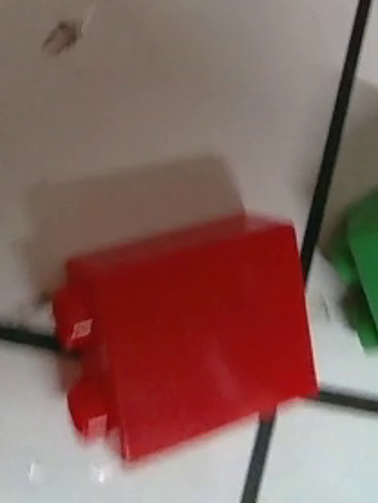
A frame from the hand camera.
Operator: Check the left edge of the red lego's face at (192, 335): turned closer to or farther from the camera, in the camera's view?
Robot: closer
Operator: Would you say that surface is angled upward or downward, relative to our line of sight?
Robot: down
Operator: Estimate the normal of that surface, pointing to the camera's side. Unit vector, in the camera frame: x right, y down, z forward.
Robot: (0.45, 0.15, -0.88)
